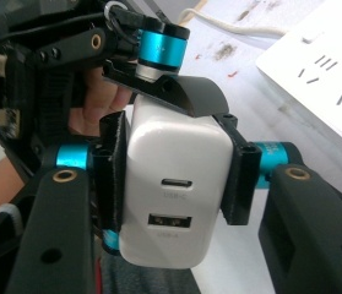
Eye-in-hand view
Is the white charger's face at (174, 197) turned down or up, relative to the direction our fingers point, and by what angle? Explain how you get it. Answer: Normal (right, down, forward): x=0.07, y=0.37, z=-0.92
Fingers: x=-0.10, y=-0.31, z=0.95
Result: Down by 4°
